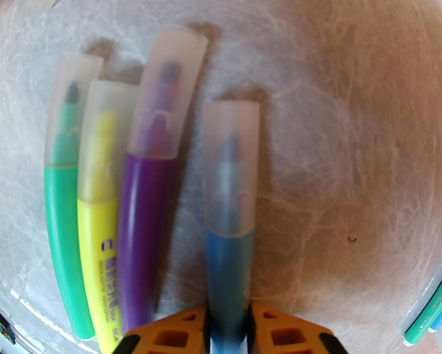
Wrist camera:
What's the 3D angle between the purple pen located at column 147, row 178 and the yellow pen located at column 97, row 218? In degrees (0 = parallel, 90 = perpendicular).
3°
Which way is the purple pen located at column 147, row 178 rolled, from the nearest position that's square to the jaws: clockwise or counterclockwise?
Clockwise
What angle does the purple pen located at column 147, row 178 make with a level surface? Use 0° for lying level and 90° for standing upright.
4°
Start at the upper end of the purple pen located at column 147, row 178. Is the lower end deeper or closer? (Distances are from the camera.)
Deeper
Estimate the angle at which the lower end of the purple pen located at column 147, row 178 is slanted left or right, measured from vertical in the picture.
Left by 10°
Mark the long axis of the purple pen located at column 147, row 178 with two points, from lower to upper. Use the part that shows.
column 135, row 334 and column 187, row 27
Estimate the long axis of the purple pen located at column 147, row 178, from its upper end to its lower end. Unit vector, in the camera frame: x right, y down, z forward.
(-0.24, 0.96, 0.17)
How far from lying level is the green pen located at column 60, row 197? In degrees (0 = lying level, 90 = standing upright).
3°
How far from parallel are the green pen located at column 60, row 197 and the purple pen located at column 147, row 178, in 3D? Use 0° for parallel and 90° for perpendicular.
2°
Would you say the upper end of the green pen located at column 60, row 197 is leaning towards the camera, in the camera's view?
Yes
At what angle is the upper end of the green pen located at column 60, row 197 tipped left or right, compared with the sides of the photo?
Left by 1°
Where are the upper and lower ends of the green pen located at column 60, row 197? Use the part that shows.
column 80, row 54 and column 86, row 339
